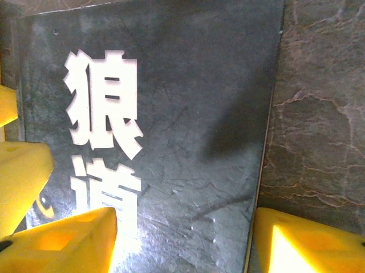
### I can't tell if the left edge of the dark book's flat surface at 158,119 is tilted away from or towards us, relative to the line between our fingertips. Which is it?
Away from us.

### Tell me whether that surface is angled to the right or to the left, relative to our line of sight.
To the left.

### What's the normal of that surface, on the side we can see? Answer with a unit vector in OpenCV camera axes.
x=-0.38, y=0.16, z=-0.91

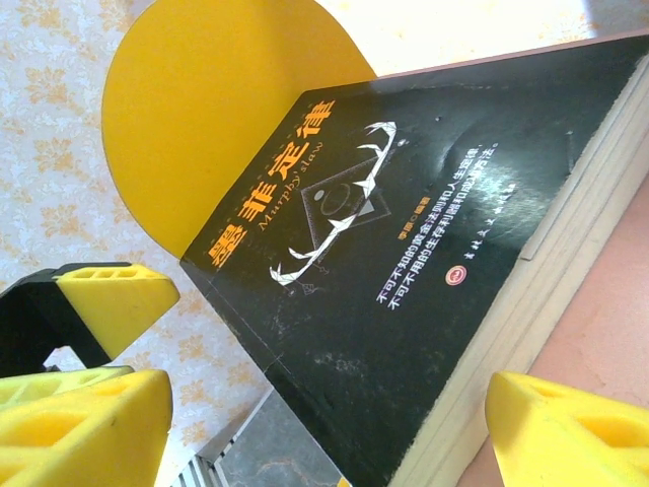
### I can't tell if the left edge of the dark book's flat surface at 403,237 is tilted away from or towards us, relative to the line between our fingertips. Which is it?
Away from us.

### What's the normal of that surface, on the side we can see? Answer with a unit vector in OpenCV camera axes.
x=-0.65, y=-0.53, z=-0.54

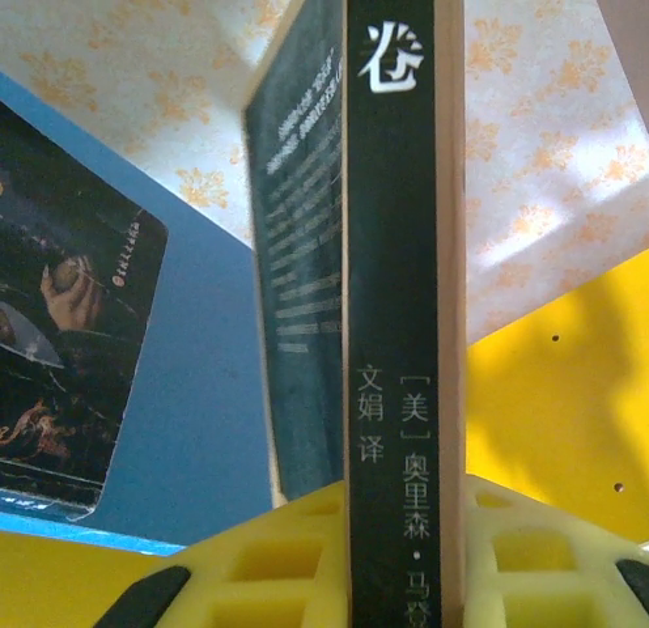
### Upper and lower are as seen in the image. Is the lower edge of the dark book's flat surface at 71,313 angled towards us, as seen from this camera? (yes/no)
Yes.

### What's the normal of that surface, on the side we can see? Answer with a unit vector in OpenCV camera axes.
x=0.74, y=-0.45, z=-0.51

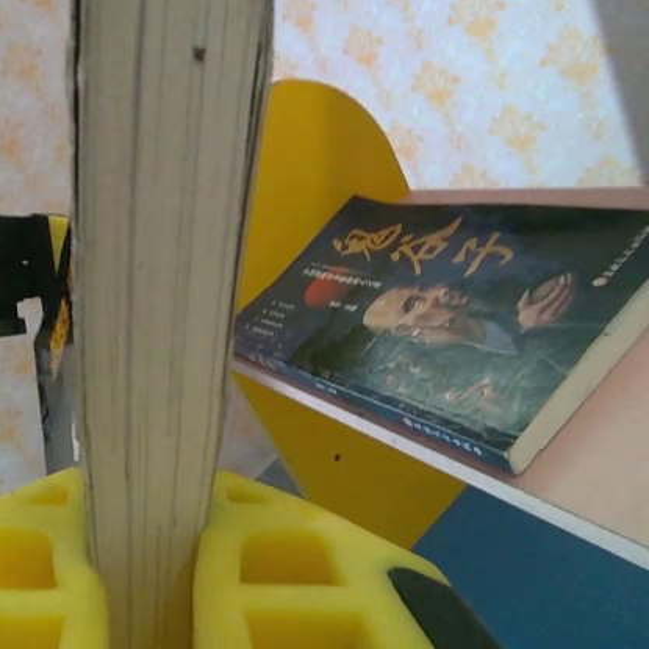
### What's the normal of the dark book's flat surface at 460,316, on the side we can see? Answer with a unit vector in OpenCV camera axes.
x=-0.43, y=-0.72, z=-0.54

